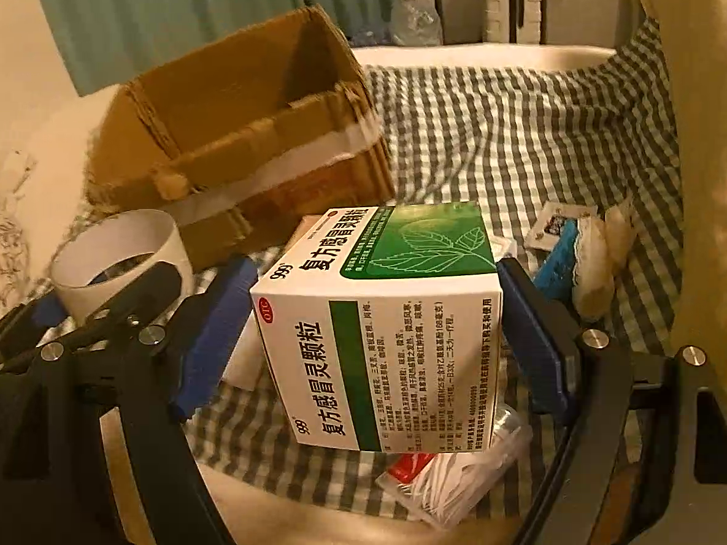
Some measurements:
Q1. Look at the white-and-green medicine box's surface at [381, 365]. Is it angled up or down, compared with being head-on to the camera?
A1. down

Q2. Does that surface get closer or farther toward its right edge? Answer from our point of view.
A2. closer

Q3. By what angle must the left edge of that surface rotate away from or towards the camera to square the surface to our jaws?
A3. turn it towards the camera by 10 deg

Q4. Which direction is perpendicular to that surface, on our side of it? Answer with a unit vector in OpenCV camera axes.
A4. (-0.20, 0.35, -0.91)

